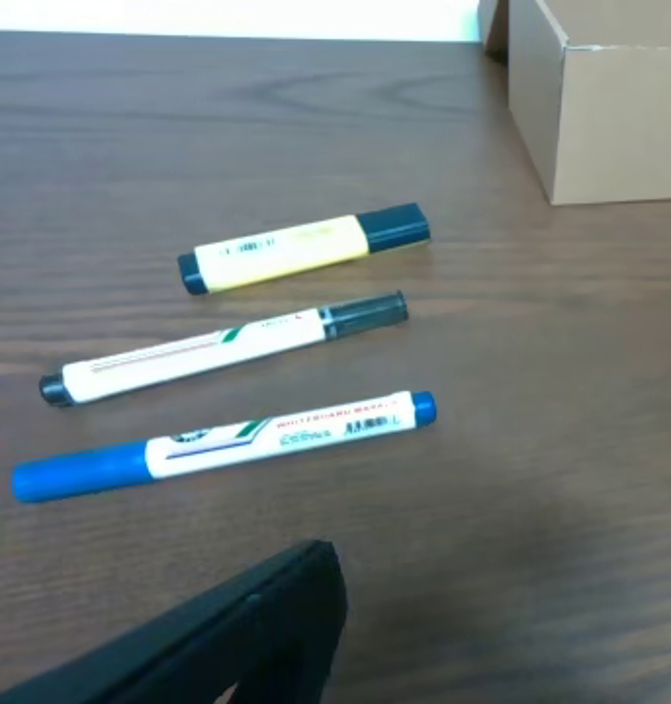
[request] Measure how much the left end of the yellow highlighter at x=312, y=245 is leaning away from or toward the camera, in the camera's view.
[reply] Toward by 4°.
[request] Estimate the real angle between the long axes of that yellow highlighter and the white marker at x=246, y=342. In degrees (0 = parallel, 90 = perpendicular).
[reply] 3°.
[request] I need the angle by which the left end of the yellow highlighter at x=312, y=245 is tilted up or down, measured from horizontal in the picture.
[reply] Down by 13°.
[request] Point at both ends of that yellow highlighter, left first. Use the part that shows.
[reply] x=181, y=276 and x=426, y=219
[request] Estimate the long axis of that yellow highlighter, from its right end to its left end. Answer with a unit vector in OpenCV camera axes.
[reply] [-0.95, 0.32, -0.05]
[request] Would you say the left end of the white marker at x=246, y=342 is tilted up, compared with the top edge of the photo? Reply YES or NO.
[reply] NO
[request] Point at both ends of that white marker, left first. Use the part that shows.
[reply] x=41, y=392 and x=405, y=304
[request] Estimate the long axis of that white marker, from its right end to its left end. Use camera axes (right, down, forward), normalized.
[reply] [-0.96, 0.28, -0.04]
